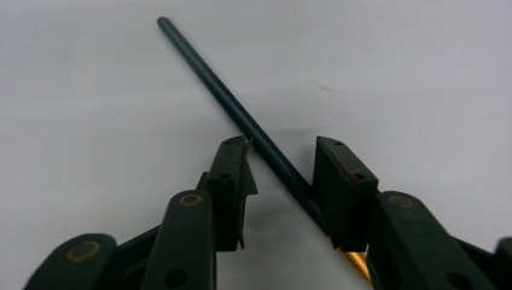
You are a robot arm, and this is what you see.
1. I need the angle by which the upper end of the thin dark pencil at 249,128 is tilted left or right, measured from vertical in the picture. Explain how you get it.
Ends: upper 159,17; lower 333,232
Result: 39° left
